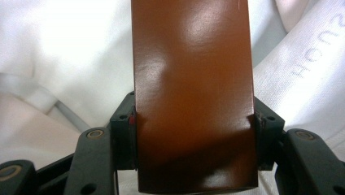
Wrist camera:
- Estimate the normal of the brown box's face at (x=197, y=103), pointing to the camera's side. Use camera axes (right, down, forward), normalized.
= (-0.05, -0.09, -0.99)
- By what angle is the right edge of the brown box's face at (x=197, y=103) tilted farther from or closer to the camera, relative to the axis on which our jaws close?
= 3 degrees closer.
